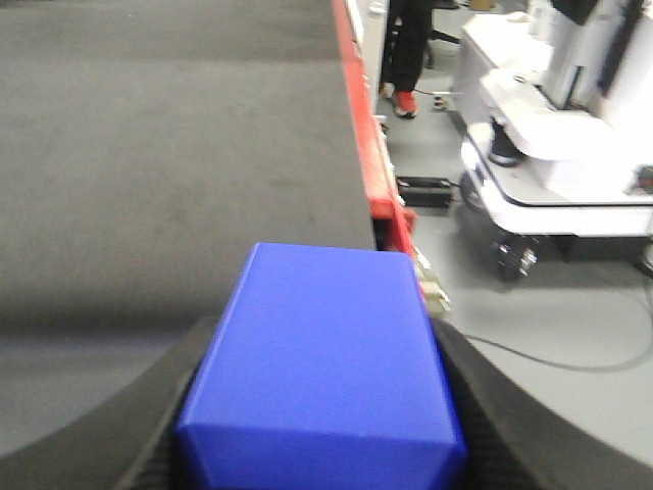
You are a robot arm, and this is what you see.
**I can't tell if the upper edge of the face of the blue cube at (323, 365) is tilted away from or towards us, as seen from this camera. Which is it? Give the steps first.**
Normal (right, down, forward): (0.03, -0.89, -0.45)
Result: Away from us

